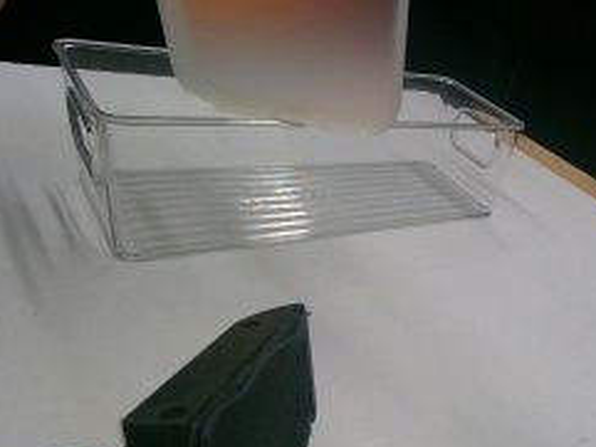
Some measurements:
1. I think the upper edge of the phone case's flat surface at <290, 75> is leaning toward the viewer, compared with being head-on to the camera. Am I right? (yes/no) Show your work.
Normal (right, down, forward): [-0.39, 0.53, -0.75]
Result: Yes.
